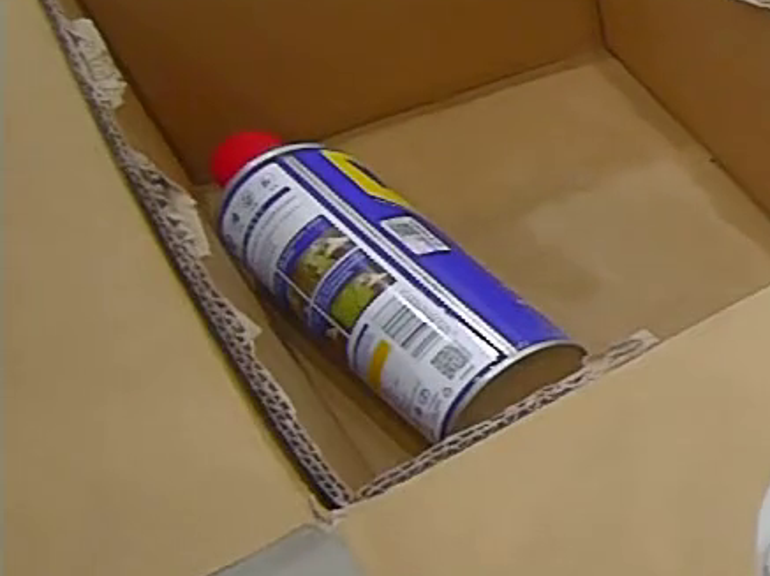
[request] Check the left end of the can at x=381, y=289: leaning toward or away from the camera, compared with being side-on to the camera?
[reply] Away from the camera.
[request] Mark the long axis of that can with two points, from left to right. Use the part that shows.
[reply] x=220, y=143 and x=527, y=413
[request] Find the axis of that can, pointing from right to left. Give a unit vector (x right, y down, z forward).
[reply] [-0.51, -0.54, 0.68]
